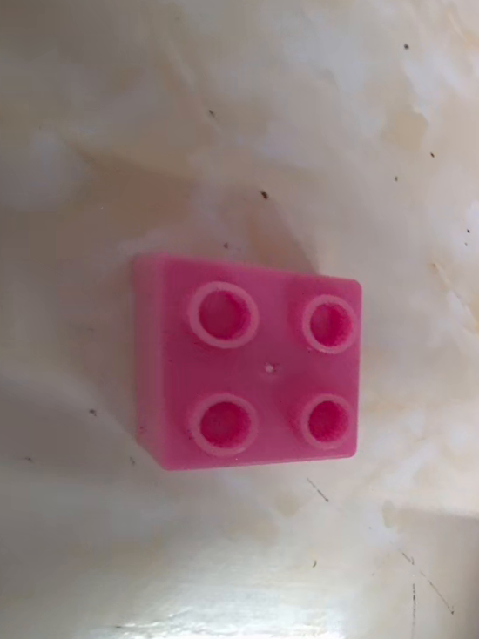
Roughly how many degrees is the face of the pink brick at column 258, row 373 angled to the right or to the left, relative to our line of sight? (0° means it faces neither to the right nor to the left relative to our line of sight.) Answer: Right by 16°
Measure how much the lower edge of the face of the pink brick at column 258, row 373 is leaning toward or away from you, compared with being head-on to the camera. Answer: Away by 7°
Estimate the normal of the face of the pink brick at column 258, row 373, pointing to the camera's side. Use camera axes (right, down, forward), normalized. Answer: x=0.25, y=0.06, z=-0.97
